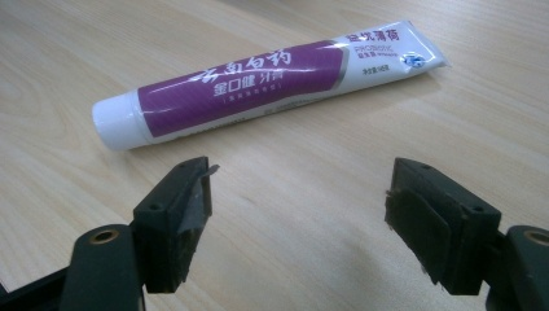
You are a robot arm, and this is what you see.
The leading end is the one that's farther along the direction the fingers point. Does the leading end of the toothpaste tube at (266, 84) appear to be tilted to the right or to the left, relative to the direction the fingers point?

Right

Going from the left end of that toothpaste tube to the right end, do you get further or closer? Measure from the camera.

Further

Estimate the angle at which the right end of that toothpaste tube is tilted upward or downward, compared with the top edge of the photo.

Up by 16°

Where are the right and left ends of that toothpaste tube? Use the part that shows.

(444, 36) and (97, 132)

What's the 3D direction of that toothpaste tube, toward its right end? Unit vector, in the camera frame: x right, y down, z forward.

(0.94, -0.31, 0.17)

